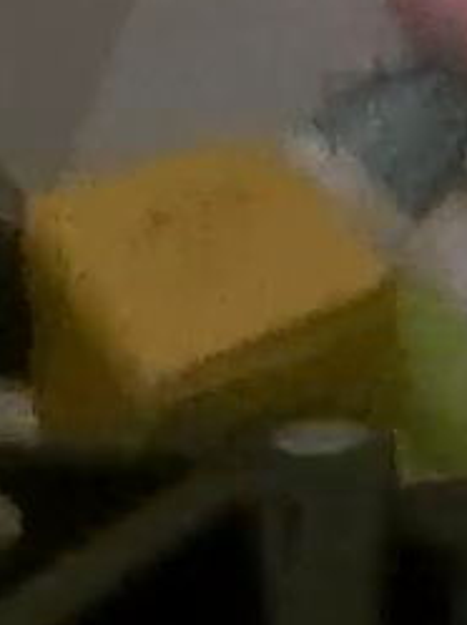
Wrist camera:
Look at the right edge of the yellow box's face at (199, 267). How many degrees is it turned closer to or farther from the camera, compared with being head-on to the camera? Closer to the camera by 2°.
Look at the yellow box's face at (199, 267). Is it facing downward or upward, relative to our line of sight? Upward.
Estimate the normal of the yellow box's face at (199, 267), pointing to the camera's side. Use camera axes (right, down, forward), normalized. [-0.02, -0.65, -0.76]
